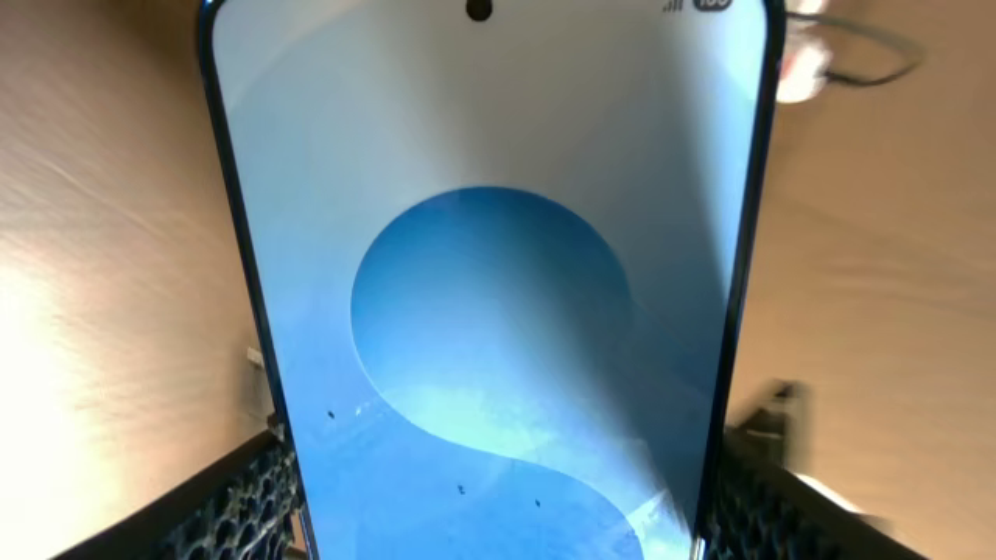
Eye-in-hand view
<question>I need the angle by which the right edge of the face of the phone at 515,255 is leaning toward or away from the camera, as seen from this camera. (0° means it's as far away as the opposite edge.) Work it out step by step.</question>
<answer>Normal (right, down, forward): [-0.07, 0.33, -0.94]
Result: Toward the camera by 2°</answer>
